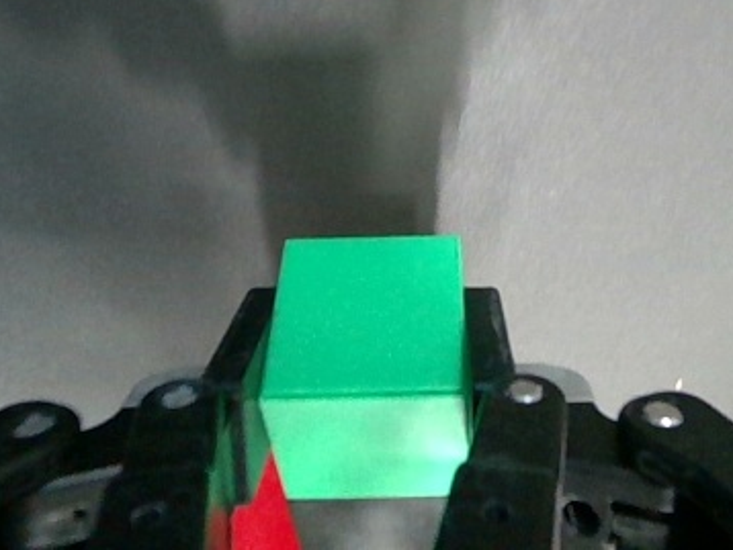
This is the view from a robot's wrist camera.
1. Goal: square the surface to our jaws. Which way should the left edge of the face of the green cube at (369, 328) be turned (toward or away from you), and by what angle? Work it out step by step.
Normal (right, down, forward): [-0.06, -0.63, -0.77]
Line between the fingertips: [1.00, -0.01, -0.08]
Result: 0 deg
